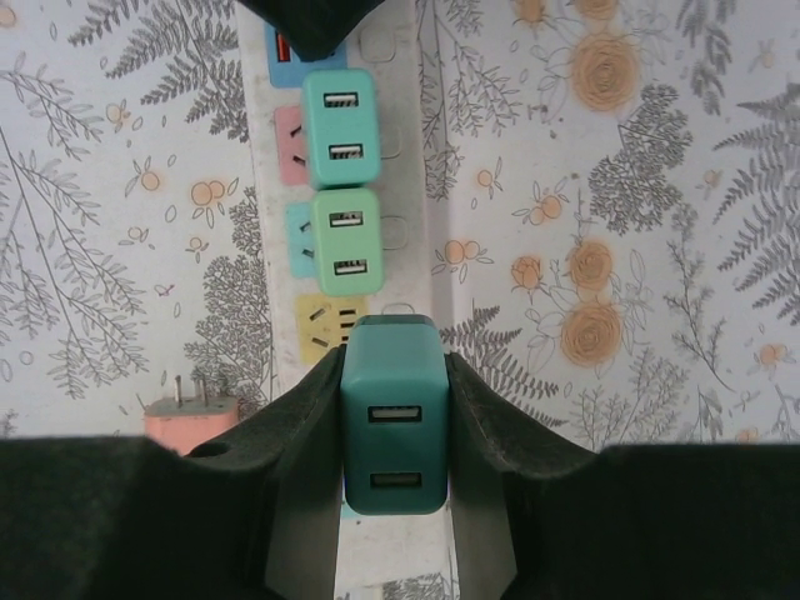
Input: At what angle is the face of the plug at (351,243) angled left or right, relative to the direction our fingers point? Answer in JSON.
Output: {"direction": "right", "degrees": 13}
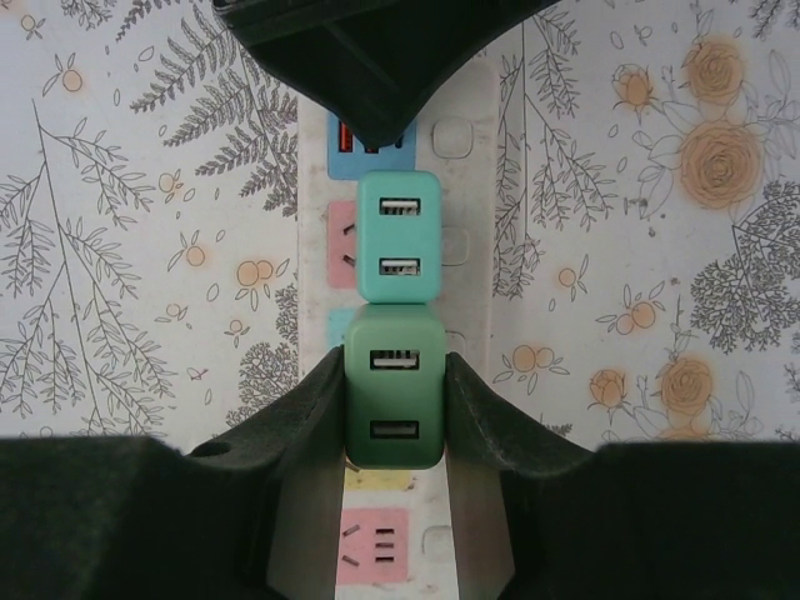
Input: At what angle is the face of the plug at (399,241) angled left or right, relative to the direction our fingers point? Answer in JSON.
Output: {"direction": "right", "degrees": 1}
